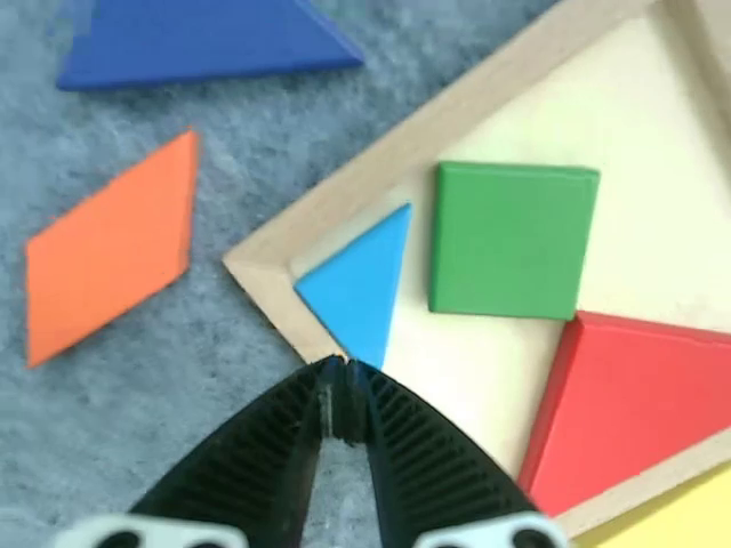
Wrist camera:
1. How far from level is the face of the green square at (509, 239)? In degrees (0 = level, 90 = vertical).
2 deg
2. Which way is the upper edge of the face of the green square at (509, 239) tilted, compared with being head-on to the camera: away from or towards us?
towards us
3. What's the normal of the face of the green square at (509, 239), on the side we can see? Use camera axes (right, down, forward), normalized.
(-0.08, 0.32, -0.94)
